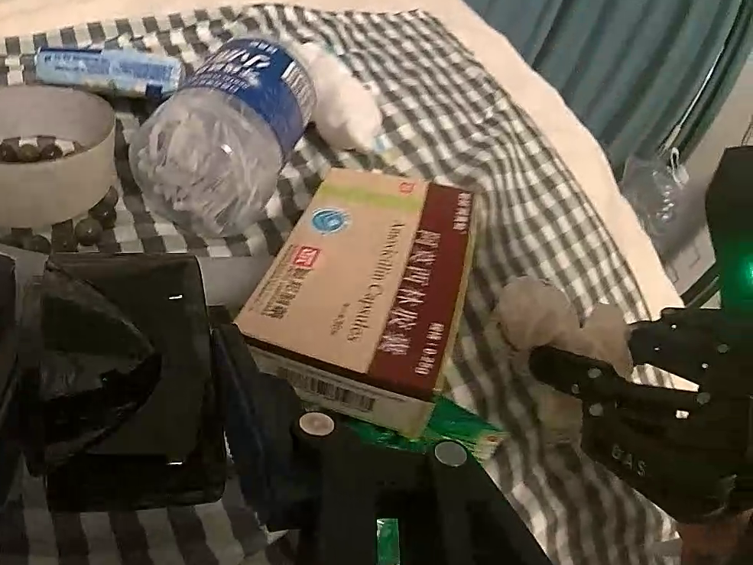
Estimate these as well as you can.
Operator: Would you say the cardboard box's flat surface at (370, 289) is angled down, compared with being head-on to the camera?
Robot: nope
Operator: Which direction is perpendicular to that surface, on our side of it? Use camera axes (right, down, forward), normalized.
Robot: (0.06, -0.69, -0.72)
